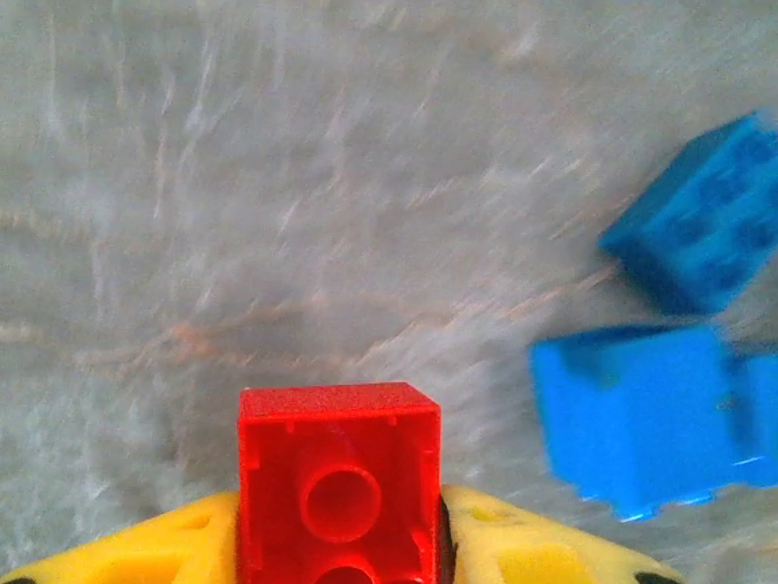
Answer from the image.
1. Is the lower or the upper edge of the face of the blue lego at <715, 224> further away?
the upper edge
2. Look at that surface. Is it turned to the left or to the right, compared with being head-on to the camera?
to the right
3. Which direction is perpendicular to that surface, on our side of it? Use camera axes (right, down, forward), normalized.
x=0.24, y=-0.07, z=-0.97
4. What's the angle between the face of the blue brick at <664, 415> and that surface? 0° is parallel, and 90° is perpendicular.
1°
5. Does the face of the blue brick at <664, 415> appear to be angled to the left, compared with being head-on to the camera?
no
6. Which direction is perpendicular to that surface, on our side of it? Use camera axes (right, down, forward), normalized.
x=0.25, y=-0.06, z=-0.97
